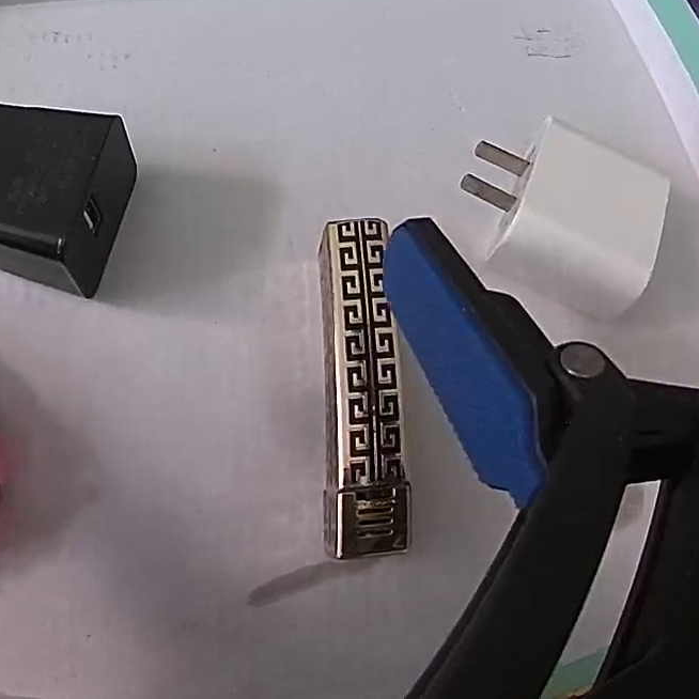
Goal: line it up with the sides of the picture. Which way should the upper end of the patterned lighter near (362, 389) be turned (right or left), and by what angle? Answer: turn it 4 deg right
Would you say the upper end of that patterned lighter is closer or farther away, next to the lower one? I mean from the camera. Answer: farther away
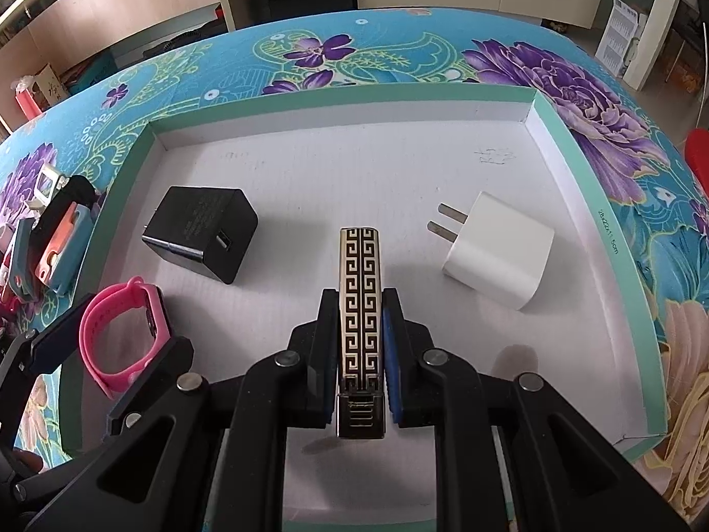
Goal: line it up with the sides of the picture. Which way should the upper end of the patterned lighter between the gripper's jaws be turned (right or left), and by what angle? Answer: turn it 1 deg right
